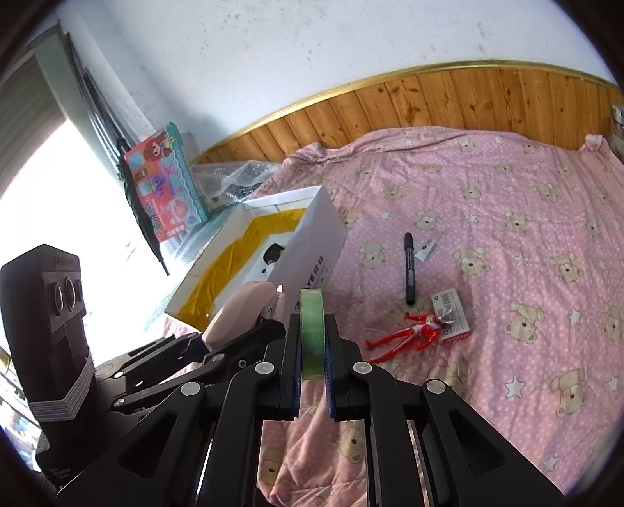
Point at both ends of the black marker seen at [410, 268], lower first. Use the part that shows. [410, 305] and [408, 232]
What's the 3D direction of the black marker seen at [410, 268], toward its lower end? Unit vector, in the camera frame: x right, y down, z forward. [-0.22, 0.76, -0.61]
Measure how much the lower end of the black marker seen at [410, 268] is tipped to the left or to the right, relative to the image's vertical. right by 2 degrees
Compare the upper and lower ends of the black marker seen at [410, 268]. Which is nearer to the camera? lower
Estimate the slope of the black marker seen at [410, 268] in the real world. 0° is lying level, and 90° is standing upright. 2 degrees
